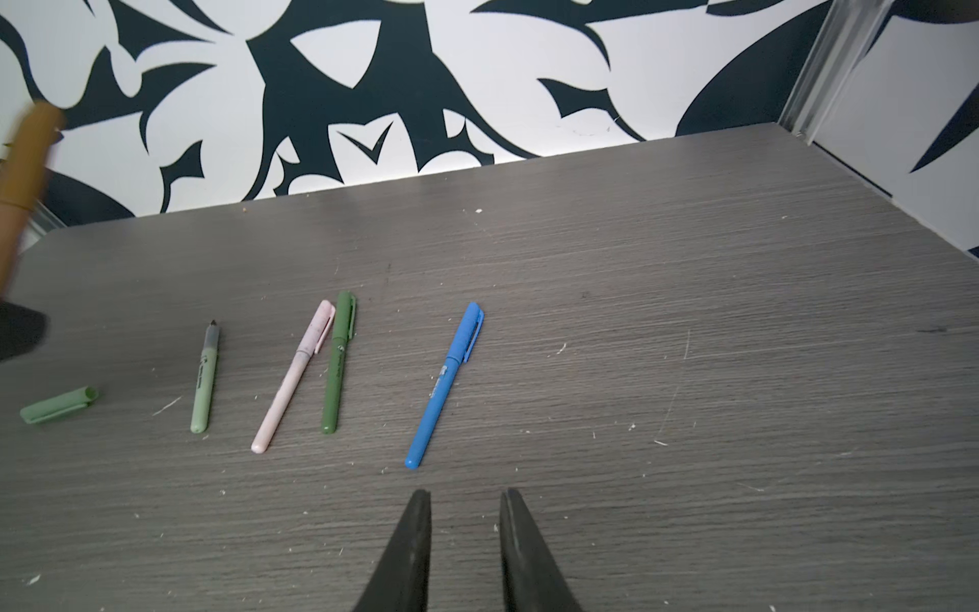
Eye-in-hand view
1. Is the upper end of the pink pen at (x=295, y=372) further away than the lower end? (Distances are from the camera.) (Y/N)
Y
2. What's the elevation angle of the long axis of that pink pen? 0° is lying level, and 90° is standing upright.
1°.
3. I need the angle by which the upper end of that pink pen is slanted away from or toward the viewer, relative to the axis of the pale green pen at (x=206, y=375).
17° toward the viewer.
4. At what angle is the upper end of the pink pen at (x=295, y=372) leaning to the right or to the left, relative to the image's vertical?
27° to the right.
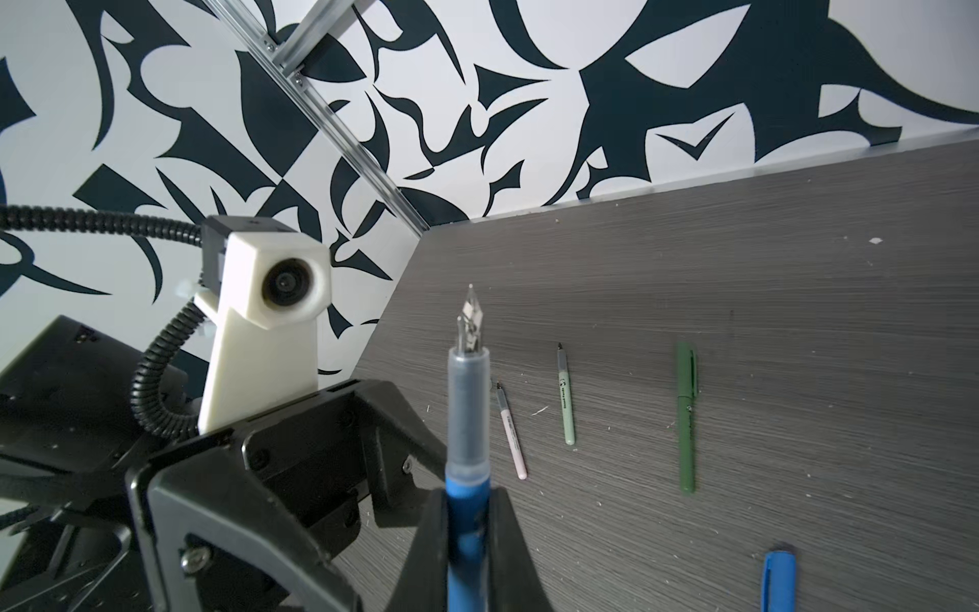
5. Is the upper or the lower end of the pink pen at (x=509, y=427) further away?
The upper end.
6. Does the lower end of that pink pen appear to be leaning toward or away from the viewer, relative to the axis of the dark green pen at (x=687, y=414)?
Toward the viewer.
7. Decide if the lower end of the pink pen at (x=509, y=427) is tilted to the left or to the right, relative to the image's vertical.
To the right.
